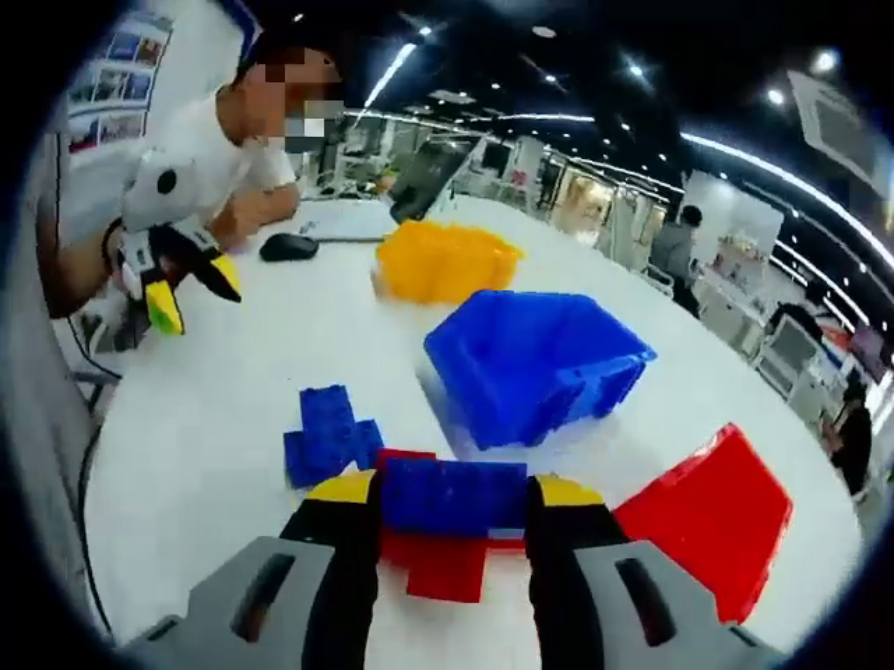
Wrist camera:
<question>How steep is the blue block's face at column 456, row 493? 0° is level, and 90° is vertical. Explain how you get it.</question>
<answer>Normal (right, down, forward): (-0.03, -0.56, -0.83)
Up: (0.19, -0.82, -0.55)
Result: 25 degrees.</answer>
